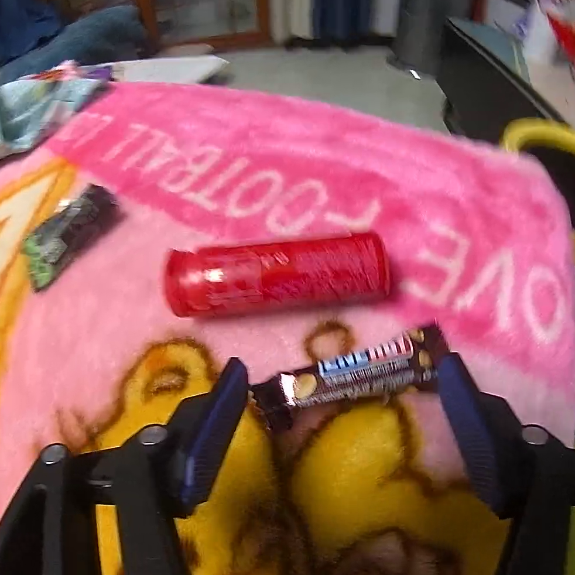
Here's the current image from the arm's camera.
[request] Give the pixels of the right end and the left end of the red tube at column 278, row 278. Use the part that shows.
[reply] column 394, row 267 and column 163, row 290
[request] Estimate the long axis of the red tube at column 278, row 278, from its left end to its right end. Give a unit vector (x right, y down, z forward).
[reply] x=0.99, y=-0.10, z=-0.03
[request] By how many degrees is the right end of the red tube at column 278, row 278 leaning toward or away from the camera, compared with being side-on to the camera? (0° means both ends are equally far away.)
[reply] 4° toward the camera
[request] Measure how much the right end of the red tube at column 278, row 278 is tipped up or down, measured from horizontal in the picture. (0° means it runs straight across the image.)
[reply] 6° up
